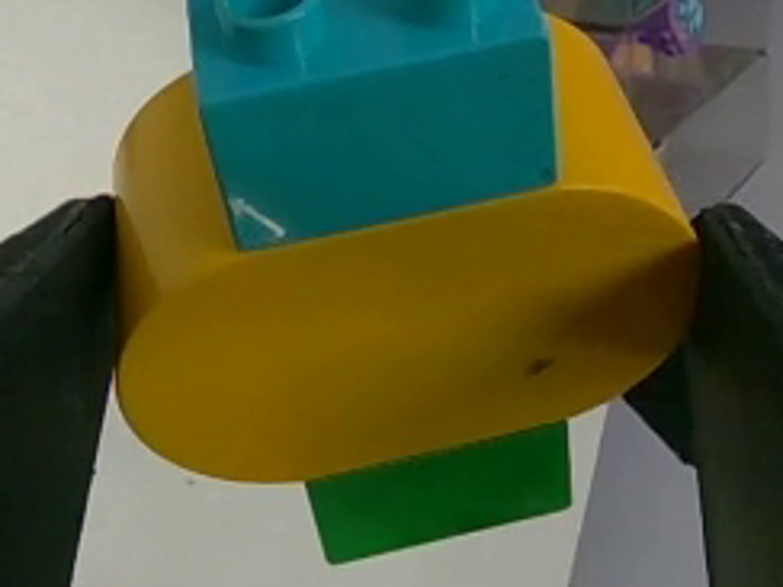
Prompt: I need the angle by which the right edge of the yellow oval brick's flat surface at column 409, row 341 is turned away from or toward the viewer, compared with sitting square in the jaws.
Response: 11 degrees away from the viewer.

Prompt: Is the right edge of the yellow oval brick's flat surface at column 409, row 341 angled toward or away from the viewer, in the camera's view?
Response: Away from the viewer.

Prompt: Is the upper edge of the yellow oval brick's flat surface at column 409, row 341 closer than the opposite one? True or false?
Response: True.

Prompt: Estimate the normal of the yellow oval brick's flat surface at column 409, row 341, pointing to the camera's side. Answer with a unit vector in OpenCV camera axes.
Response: (0.16, 0.75, -0.64)

